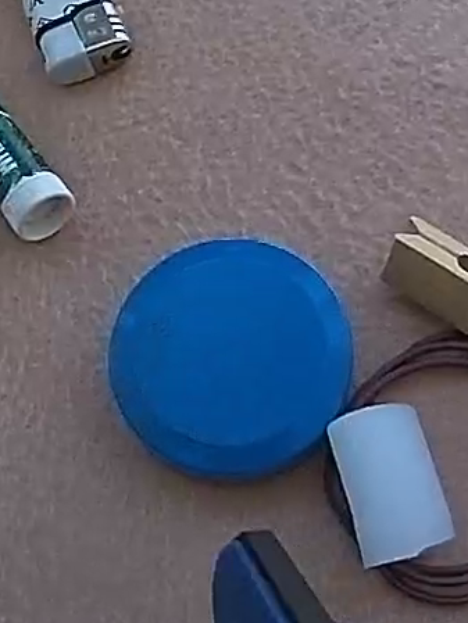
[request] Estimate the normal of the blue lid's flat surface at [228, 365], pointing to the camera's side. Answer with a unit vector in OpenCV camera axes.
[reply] (-0.06, -0.35, -0.93)
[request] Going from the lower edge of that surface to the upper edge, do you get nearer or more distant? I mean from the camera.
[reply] More distant
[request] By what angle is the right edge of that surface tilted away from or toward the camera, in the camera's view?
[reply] Toward by 4°
